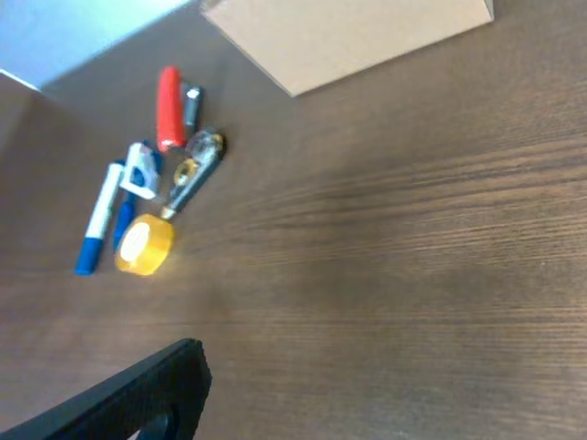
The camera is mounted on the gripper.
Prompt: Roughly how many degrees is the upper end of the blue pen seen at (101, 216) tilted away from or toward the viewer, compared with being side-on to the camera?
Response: away by 18°

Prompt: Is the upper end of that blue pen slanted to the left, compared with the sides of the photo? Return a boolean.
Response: false

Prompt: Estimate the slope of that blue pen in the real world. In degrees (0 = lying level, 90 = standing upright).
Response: 2°

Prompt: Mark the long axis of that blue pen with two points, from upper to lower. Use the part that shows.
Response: (118, 160) and (82, 275)

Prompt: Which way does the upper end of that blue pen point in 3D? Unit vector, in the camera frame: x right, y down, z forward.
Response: x=0.09, y=-0.93, z=0.36

